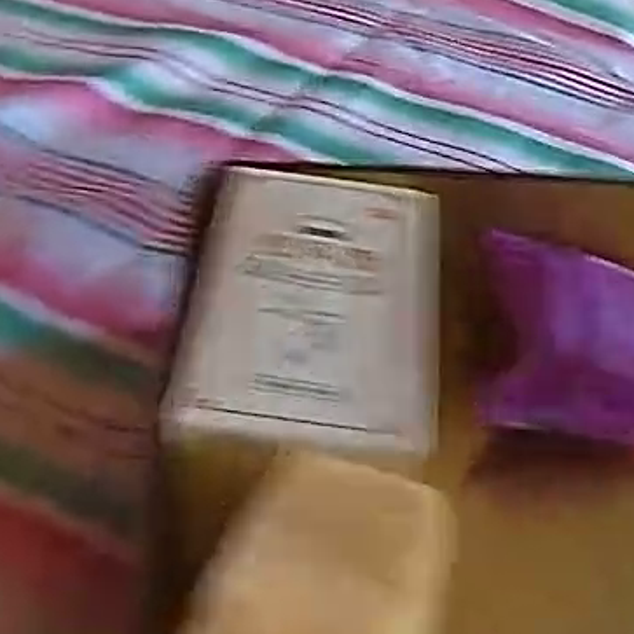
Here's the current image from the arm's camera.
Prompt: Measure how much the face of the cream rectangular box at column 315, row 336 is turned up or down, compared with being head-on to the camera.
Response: 49 degrees up

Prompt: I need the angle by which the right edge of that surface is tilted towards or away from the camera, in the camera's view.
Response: 10 degrees away from the camera

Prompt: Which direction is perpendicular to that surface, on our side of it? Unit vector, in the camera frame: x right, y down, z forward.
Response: [0.11, -0.76, -0.64]

